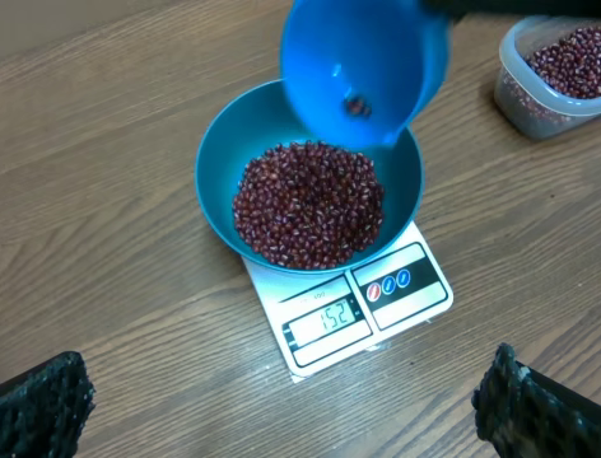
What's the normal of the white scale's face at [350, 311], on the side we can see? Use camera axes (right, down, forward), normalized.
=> x=0.03, y=-0.31, z=-0.95
